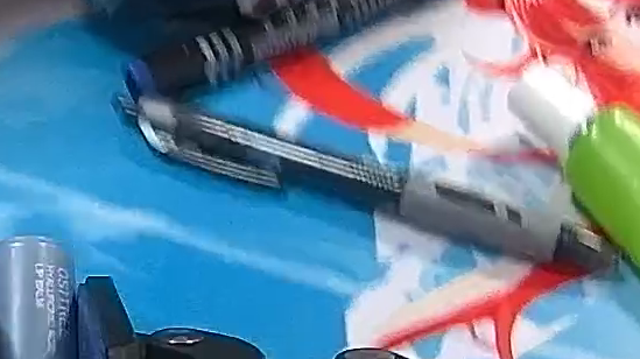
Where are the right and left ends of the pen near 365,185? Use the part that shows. 613,257 and 112,112
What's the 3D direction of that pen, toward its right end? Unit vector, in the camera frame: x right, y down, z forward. x=0.92, y=0.27, z=-0.29
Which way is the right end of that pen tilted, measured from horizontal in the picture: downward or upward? down
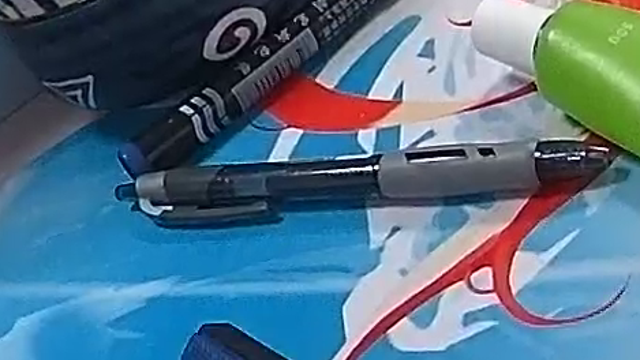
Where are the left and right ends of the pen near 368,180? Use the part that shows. 117,200 and 614,154
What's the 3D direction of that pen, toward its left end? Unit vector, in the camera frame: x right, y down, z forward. x=-0.86, y=0.07, z=0.51
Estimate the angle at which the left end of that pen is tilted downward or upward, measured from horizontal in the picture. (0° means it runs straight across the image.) 5° down
